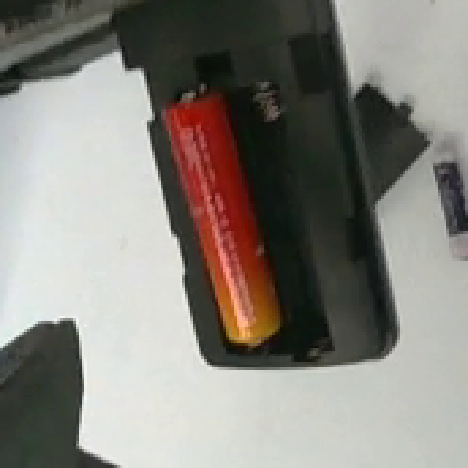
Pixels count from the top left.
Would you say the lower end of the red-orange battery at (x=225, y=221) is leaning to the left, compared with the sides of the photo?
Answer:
No.
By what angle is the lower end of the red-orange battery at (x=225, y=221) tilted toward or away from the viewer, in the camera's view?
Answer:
9° away from the viewer.
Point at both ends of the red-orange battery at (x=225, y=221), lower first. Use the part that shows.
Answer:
(x=258, y=345) and (x=192, y=96)
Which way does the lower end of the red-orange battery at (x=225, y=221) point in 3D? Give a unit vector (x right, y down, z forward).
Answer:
[0.25, 0.95, 0.17]
